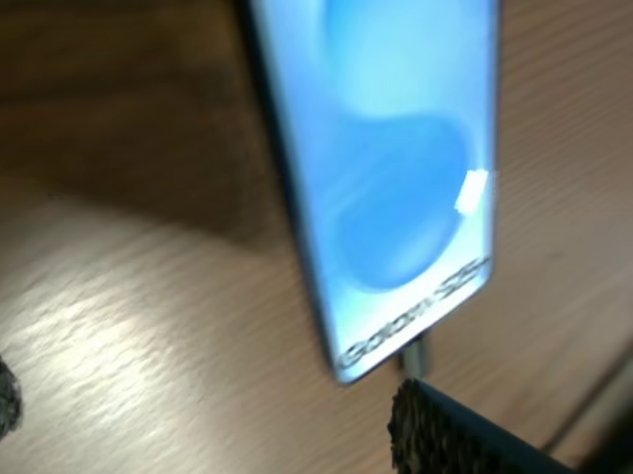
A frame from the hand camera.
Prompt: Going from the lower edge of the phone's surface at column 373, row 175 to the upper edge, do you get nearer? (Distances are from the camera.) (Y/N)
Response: Y

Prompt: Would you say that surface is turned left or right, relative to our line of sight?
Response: right

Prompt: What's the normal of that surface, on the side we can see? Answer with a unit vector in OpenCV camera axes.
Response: (0.63, 0.35, -0.69)

